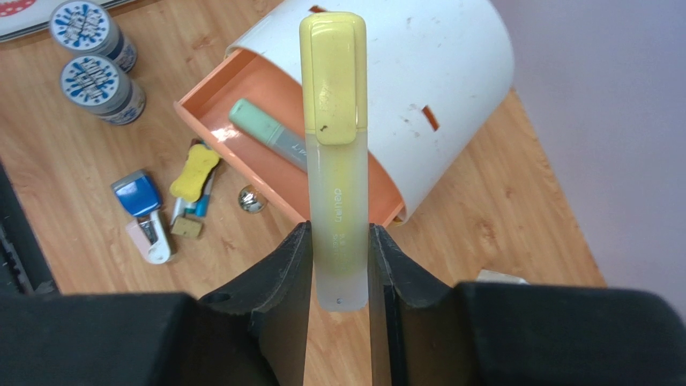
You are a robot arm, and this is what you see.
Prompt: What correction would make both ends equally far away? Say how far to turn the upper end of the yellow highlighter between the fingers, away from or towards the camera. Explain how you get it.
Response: Ends: upper column 332, row 12; lower column 341, row 311
Axis, lower to upper (right, down, forward): [-0.02, -0.94, -0.34]
Result: turn it away from the camera by 18 degrees

